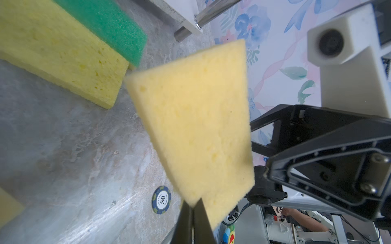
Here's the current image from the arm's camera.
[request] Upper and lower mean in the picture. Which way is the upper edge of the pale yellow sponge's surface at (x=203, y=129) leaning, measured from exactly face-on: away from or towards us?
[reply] towards us
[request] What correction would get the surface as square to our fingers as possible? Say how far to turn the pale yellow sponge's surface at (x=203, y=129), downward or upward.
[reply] turn it downward by 11°
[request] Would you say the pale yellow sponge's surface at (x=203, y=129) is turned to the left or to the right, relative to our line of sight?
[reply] to the right
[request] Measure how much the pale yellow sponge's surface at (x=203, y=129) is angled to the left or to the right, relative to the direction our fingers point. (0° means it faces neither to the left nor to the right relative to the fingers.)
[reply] to the right by 33°
